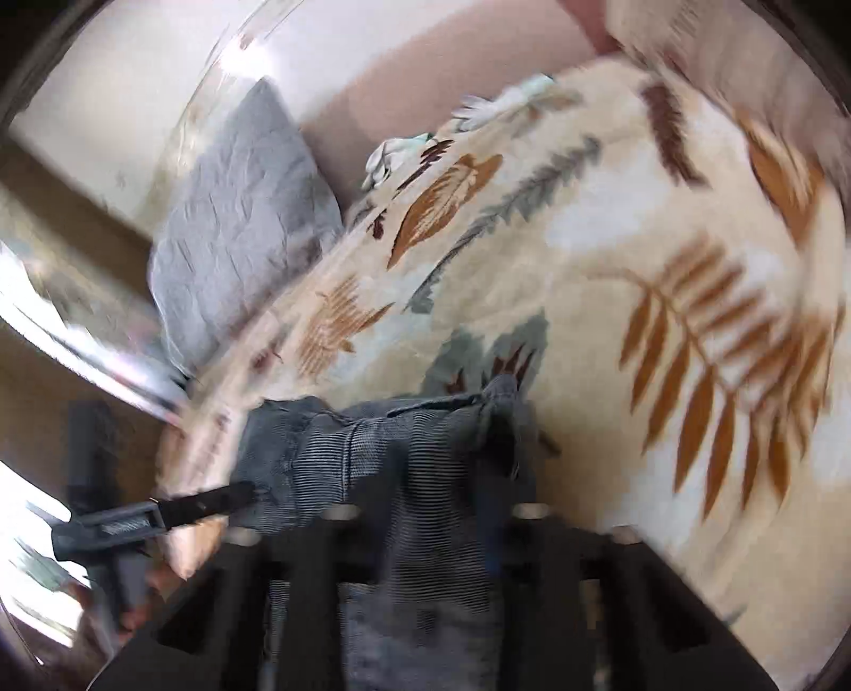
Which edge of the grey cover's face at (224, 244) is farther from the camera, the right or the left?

Left.

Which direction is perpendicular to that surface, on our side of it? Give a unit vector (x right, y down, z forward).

[-0.30, 0.30, -0.91]

